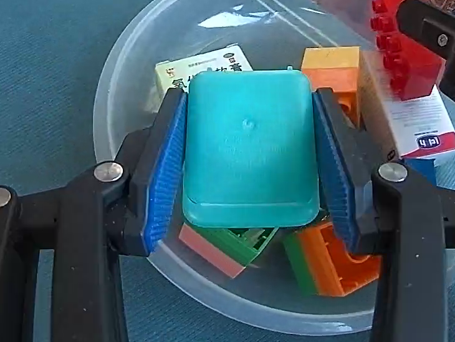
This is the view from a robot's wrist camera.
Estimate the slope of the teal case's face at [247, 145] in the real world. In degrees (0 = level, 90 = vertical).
21 degrees

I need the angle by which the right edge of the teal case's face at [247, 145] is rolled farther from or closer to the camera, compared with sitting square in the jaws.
0 degrees

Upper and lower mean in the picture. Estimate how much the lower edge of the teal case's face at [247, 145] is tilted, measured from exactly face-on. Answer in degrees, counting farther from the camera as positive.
-7

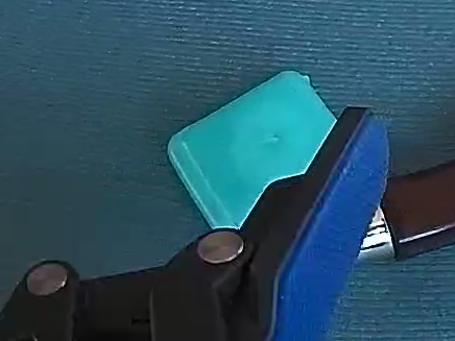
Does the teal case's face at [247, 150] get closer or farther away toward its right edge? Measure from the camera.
closer

